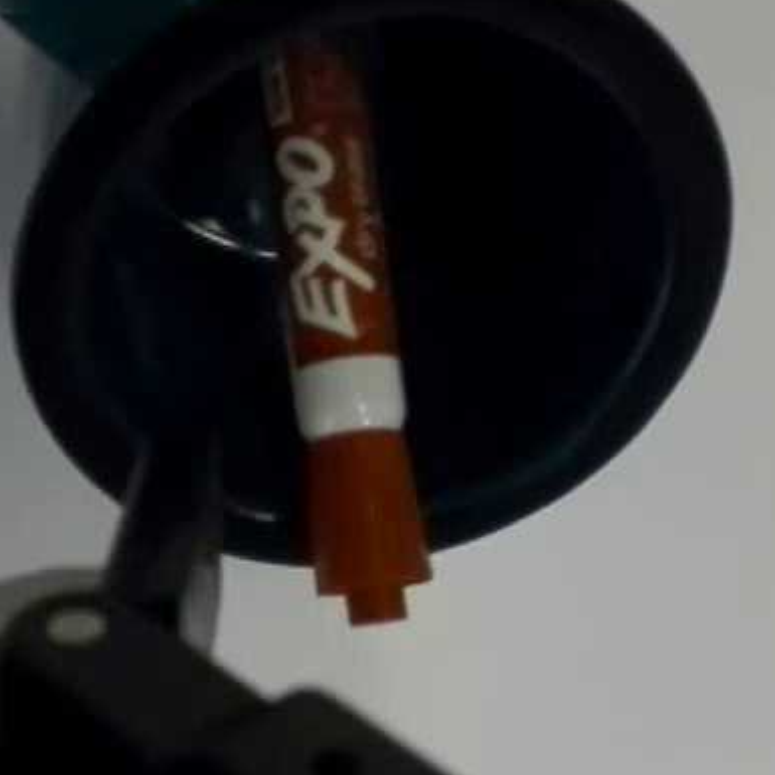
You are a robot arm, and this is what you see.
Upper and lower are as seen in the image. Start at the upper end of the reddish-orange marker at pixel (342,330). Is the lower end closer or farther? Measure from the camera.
closer
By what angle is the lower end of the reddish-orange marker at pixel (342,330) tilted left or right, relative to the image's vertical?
5° right
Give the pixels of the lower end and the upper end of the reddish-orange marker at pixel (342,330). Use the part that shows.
(370,624) and (314,38)
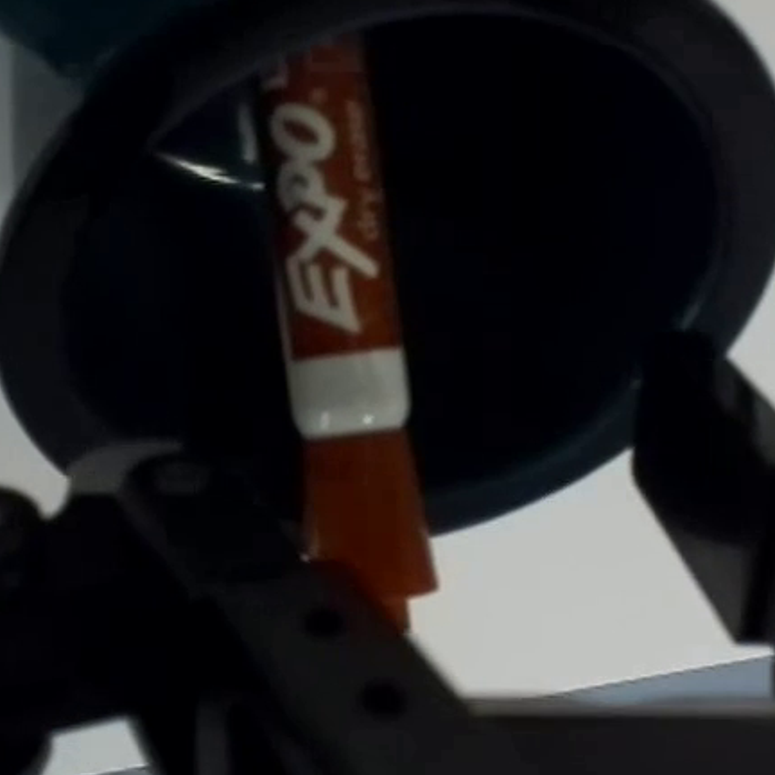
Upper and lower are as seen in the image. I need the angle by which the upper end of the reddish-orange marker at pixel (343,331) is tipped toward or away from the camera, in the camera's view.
0°
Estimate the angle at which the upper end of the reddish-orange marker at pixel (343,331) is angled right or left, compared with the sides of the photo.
7° left
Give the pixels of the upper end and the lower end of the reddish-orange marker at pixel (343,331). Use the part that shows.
(308,42) and (378,627)
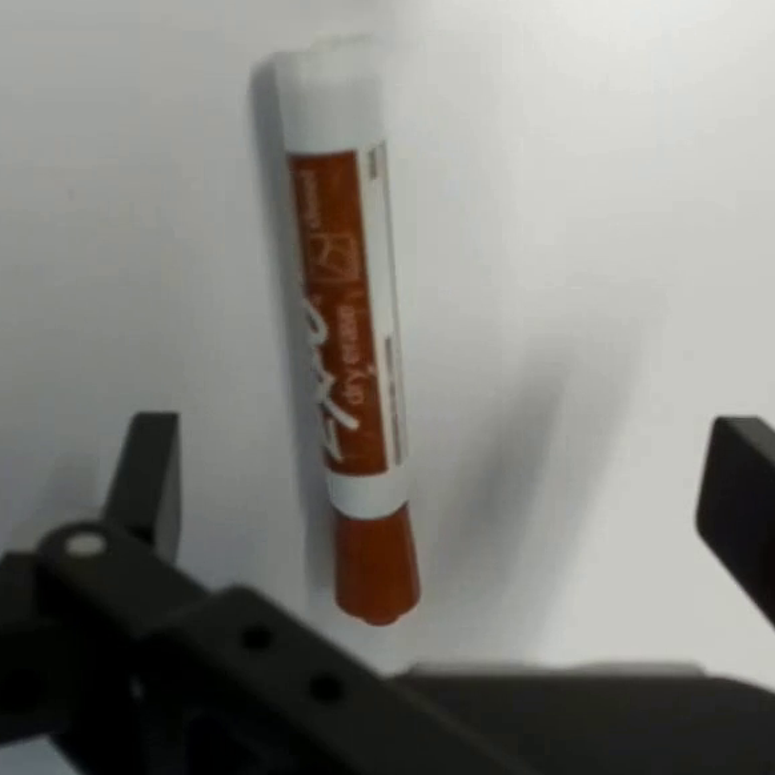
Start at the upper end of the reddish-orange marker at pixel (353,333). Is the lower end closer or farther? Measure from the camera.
farther
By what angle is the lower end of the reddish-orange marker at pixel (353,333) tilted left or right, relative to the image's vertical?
6° right
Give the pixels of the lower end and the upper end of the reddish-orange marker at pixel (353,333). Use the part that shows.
(382,624) and (324,41)
